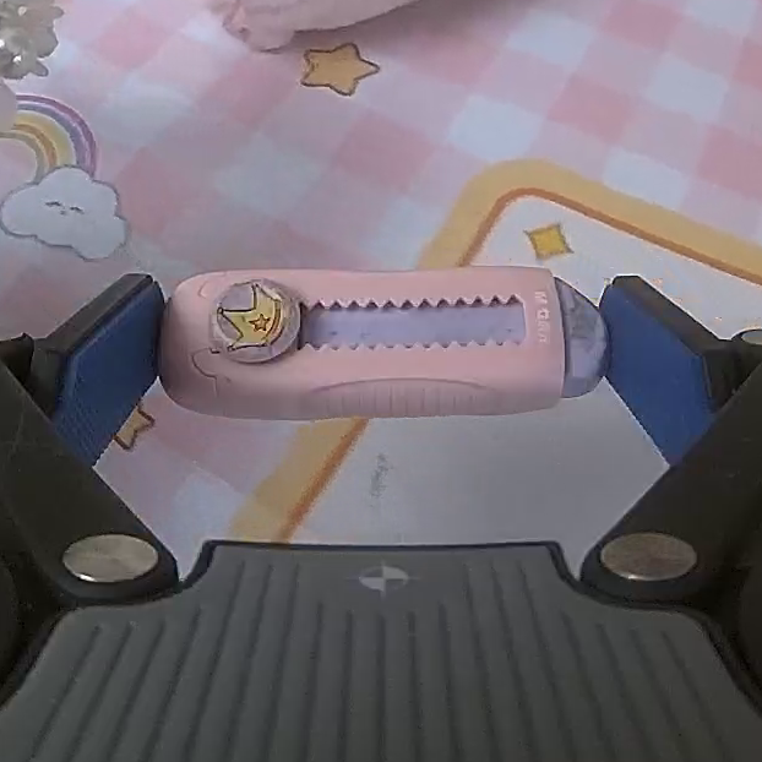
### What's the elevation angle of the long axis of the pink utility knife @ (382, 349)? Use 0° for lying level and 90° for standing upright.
2 degrees.

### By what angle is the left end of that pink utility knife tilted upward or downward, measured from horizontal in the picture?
Down by 1 degree.

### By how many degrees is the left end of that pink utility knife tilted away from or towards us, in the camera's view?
Towards by 4 degrees.

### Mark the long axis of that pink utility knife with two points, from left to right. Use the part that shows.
(157, 347) and (607, 340)

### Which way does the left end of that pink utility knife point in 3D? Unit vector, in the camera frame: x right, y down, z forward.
(-1.00, 0.02, -0.07)

